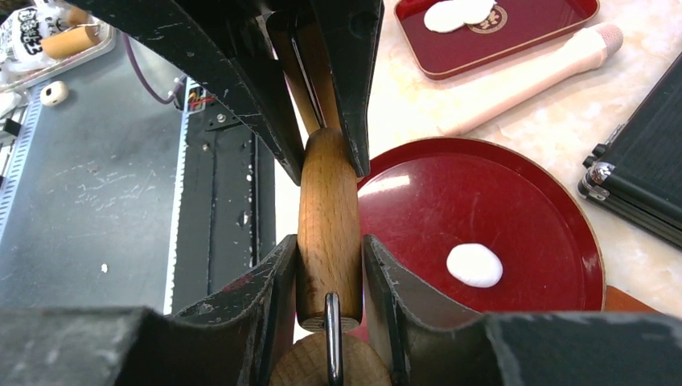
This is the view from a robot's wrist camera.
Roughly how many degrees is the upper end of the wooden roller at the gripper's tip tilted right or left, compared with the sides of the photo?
0 deg

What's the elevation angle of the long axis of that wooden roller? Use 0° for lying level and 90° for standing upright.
14 deg

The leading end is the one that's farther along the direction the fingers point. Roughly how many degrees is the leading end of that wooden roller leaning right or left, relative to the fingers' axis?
1 deg left

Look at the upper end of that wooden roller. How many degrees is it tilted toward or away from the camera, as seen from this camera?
35 deg away from the camera

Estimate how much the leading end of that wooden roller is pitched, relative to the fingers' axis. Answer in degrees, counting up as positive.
3

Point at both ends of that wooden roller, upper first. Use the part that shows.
(329, 128) and (330, 331)

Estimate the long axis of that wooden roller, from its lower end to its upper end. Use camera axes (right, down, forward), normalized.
x=-0.02, y=-0.79, z=0.61

